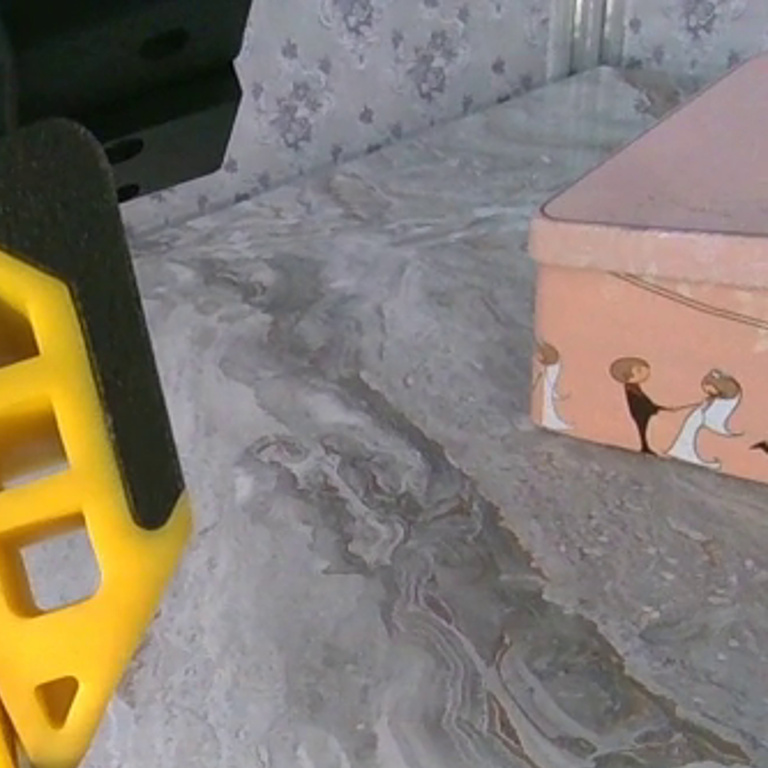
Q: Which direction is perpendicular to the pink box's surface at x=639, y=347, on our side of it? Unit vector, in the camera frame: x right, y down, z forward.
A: x=-0.58, y=0.47, z=-0.67
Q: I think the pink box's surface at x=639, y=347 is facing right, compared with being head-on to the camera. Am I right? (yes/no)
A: No.
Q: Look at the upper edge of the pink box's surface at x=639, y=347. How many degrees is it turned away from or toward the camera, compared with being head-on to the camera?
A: Toward by 29 degrees.
